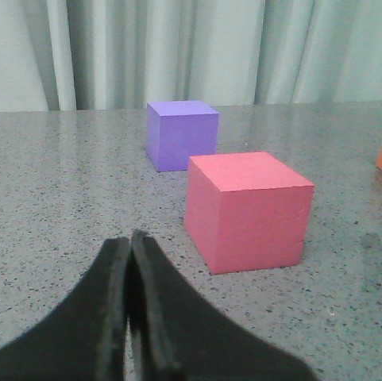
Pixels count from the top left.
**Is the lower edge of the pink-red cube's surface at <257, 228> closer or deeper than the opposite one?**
Deeper.

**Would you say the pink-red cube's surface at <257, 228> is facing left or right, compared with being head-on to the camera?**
Right.

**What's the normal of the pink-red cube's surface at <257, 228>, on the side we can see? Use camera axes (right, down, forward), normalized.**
[0.30, 0.43, -0.85]

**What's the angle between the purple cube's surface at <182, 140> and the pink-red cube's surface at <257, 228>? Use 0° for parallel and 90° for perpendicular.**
1°.

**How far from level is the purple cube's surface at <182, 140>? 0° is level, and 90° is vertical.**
89°.

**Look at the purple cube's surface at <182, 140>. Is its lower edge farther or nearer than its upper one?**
Farther.

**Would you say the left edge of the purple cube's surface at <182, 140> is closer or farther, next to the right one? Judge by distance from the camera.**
Closer.

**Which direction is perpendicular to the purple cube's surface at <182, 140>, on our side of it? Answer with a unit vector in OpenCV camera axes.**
[0.30, 0.45, -0.84]

